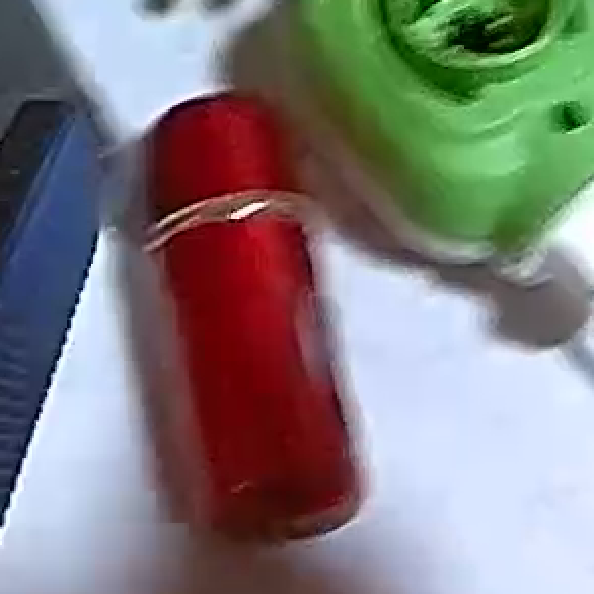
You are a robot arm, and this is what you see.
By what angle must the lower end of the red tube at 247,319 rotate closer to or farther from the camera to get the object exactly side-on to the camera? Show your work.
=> Ends: lower 299,538; upper 200,97
Axis, upper to lower (right, down, forward): x=0.21, y=0.93, z=-0.30
Result: Turn it farther from the camera by 17°
